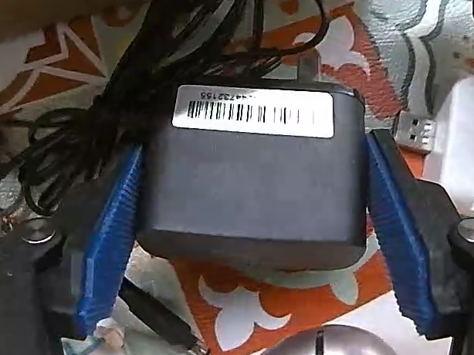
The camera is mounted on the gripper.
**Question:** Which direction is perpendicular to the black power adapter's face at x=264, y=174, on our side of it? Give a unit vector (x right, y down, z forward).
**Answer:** x=0.02, y=-0.18, z=-0.98

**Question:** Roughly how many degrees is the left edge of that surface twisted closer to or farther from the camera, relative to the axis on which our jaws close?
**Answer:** Closer to the camera by 2 degrees.

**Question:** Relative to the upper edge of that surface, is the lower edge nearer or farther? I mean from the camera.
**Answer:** Nearer.

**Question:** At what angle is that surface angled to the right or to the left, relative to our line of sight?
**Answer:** To the right by 4 degrees.

